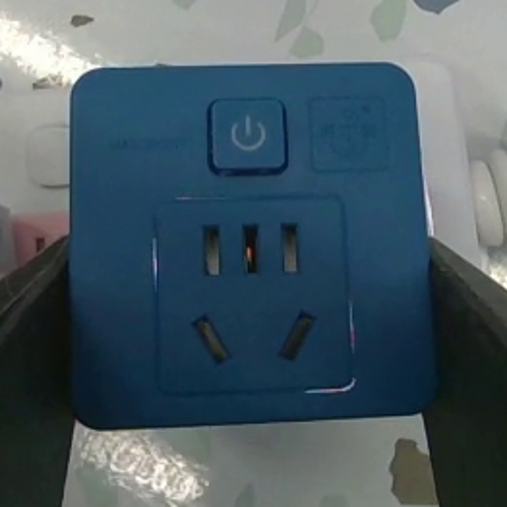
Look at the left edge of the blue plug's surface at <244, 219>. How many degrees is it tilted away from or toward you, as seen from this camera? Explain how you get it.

Normal (right, down, forward): (0.05, -0.12, -0.99)
Result: 2° toward me.

